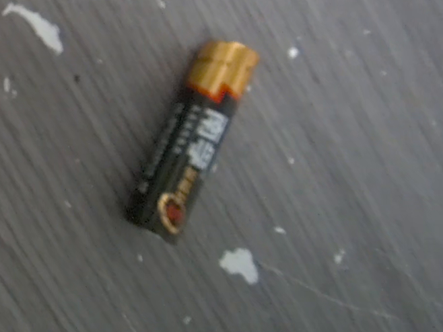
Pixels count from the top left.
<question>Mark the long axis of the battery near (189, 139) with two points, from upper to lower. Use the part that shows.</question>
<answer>(234, 41) and (148, 231)</answer>
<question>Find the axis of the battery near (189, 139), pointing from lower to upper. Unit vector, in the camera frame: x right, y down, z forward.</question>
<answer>(0.37, -0.91, 0.19)</answer>
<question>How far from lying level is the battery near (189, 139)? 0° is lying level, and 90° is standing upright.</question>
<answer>0°</answer>
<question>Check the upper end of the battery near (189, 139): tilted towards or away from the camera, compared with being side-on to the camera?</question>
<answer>Away from the camera</answer>
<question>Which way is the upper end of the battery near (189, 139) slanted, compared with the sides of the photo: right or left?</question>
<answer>Right</answer>
